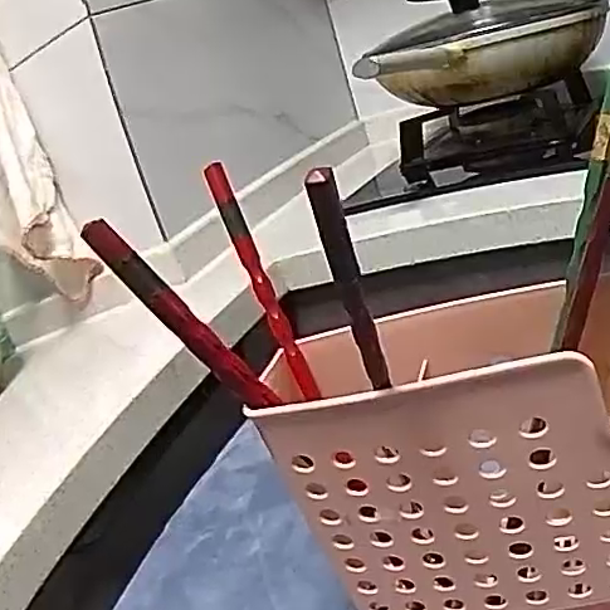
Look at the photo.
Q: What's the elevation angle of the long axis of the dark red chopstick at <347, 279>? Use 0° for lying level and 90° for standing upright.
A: 66 degrees
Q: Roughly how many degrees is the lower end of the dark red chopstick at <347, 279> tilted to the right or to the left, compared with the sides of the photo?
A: 17 degrees right
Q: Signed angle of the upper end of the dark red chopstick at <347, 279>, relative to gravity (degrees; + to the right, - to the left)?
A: 2
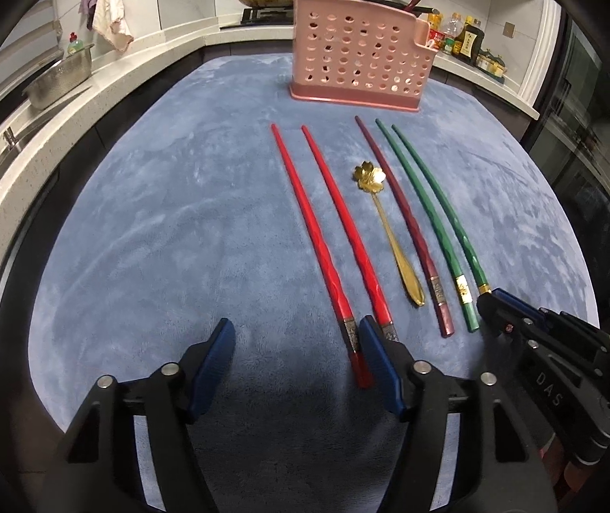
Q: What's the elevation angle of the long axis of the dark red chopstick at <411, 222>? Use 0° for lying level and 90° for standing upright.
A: 0 degrees
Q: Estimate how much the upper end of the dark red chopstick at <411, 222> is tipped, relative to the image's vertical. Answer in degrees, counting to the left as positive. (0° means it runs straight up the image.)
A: 23
